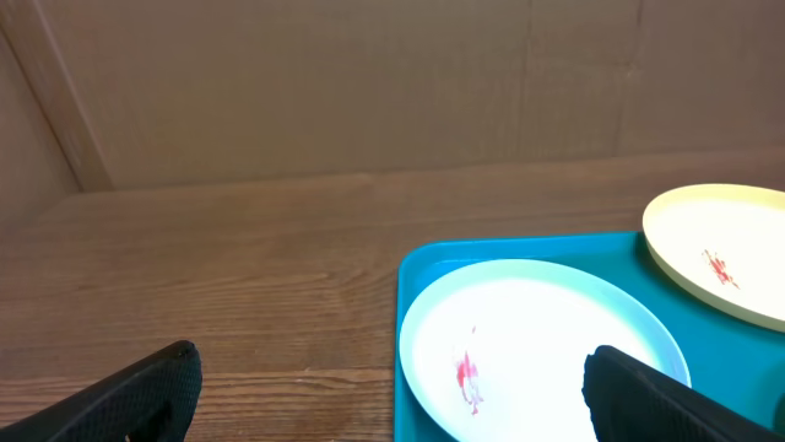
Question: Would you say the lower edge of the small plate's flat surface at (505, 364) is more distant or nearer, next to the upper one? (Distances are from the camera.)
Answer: Nearer.

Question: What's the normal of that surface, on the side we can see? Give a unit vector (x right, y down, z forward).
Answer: [-0.05, -0.85, -0.53]

